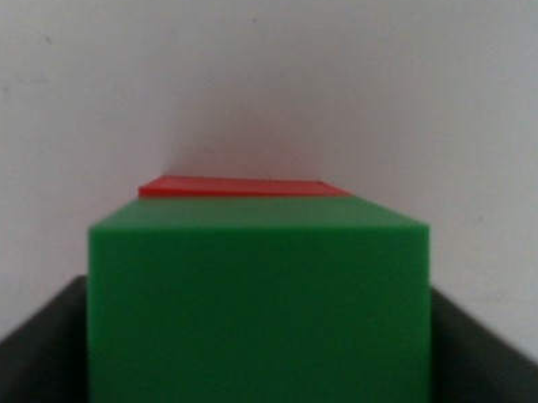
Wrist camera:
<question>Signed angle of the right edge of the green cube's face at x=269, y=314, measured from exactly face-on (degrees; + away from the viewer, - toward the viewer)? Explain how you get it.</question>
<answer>Normal (right, down, forward): (0.12, 0.05, -0.99)
Result: 7</answer>
